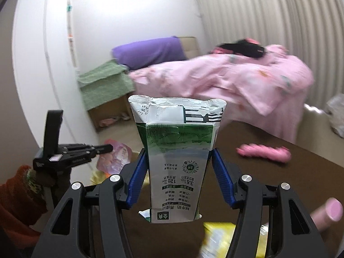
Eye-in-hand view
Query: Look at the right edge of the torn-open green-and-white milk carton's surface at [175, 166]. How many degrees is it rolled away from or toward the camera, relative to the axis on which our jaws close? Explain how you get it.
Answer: Normal (right, down, forward): [0.04, 0.31, -0.95]
Line between the fingertips: [1.00, 0.01, -0.06]
Result: Away from the camera by 5°
